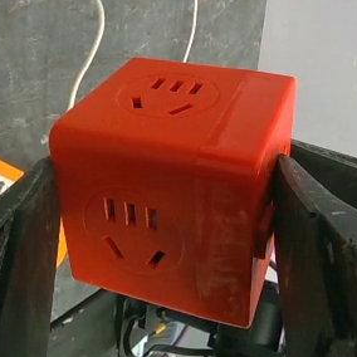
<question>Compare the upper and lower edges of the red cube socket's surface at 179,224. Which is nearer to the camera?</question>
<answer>Upper</answer>
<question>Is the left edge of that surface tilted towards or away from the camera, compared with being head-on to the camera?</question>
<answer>Away</answer>
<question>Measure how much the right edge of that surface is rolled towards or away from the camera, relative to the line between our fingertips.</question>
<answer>17° towards</answer>
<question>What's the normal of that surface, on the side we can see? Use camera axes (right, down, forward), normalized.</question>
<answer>[-0.30, 0.55, -0.78]</answer>
